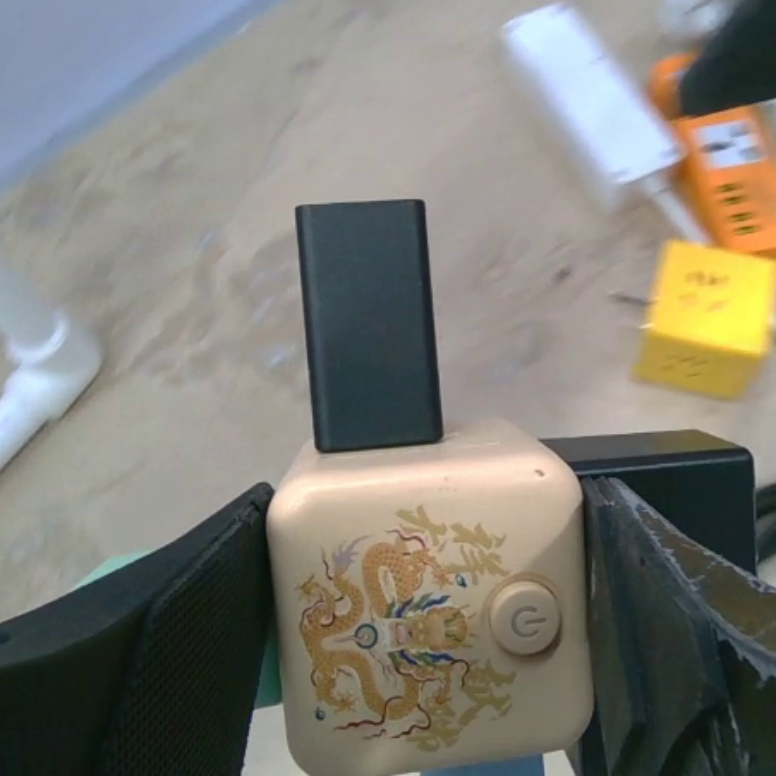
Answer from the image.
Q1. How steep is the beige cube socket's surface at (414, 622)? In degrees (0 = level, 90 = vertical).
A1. 29 degrees

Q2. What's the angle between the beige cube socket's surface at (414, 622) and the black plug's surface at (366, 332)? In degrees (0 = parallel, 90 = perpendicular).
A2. 1 degree

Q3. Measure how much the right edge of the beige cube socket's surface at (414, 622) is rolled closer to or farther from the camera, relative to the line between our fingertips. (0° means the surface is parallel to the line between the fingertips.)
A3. farther from the camera by 5 degrees

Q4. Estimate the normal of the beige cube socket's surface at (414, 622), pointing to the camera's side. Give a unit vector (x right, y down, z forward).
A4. (-0.02, 0.05, -1.00)

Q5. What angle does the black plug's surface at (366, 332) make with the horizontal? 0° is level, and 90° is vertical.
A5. 29 degrees

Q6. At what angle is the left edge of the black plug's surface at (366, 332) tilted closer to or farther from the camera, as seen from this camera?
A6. farther from the camera by 2 degrees

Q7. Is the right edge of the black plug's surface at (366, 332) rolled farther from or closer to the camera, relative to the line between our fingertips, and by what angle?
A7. farther from the camera by 7 degrees

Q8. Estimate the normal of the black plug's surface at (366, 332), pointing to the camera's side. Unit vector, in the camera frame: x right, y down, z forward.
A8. (0.00, 0.05, -1.00)

